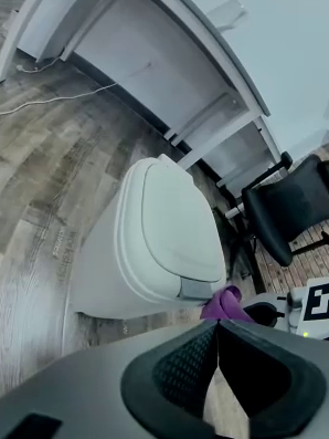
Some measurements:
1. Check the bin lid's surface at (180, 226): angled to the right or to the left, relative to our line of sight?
to the right
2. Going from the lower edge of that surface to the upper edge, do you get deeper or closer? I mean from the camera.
deeper
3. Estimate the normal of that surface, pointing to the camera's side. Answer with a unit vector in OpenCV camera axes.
(0.63, -0.50, -0.59)
